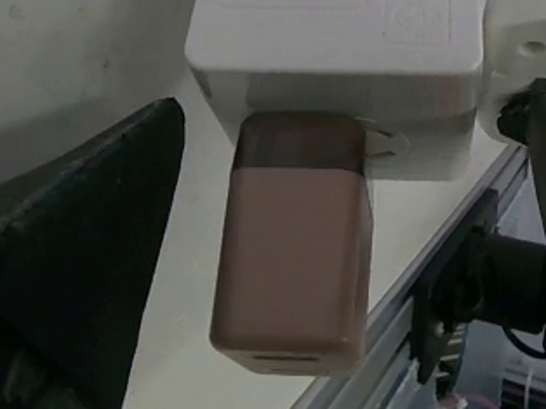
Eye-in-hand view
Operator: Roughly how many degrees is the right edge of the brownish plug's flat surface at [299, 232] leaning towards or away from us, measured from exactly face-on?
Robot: Towards us by 7°.
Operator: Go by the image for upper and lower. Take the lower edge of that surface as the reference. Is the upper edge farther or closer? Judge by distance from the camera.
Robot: Farther.
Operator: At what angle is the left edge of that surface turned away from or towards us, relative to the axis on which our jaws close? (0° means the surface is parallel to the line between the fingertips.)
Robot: Away from us by 1°.
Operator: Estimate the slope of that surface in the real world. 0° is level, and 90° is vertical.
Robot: 76°.
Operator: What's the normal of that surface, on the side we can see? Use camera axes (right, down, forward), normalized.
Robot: [-0.16, -0.28, -0.95]
